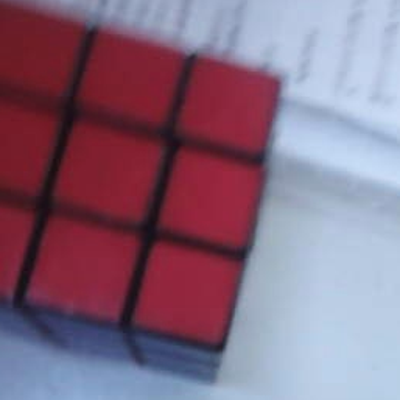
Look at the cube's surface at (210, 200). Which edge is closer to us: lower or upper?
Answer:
Lower.
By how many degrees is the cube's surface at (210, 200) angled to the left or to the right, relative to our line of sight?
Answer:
Right by 2°.
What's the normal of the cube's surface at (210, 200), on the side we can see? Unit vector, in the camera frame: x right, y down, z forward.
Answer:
(0.02, -0.33, -0.94)
